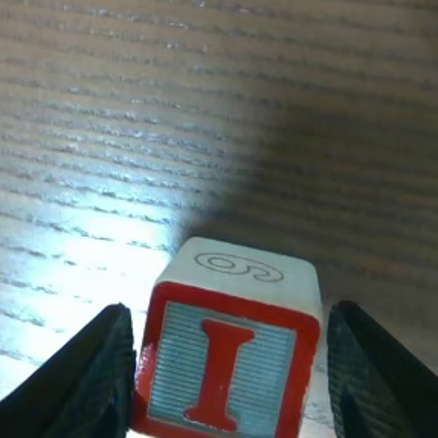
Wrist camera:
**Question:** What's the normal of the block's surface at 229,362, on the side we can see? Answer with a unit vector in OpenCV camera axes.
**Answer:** [-0.10, 0.11, -0.99]

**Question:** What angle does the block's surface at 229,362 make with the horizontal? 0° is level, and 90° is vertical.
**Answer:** 6°.

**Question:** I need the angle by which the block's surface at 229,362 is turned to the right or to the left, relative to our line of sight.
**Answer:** Left by 5°.

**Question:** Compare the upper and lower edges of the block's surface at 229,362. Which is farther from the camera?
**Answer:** Lower.

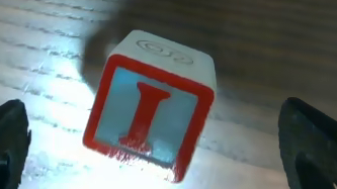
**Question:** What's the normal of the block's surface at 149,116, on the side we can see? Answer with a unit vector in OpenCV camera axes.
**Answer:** [-0.08, 0.35, -0.93]

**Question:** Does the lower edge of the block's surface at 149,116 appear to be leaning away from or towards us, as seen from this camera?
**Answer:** Away.

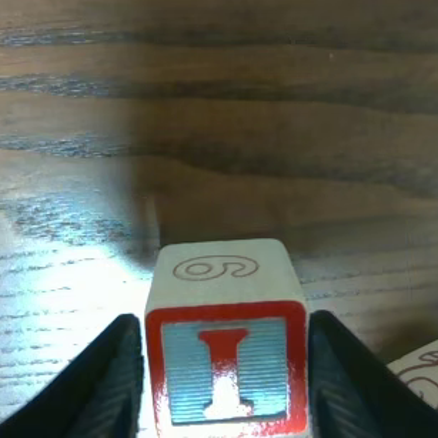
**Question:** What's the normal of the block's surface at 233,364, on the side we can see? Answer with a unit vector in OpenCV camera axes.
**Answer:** [-0.01, 0.29, -0.96]

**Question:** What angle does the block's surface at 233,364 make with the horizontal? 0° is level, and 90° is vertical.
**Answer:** 2°.

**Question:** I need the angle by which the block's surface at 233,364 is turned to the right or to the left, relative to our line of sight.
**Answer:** Right by 1°.

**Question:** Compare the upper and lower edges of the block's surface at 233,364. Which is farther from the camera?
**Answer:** Lower.

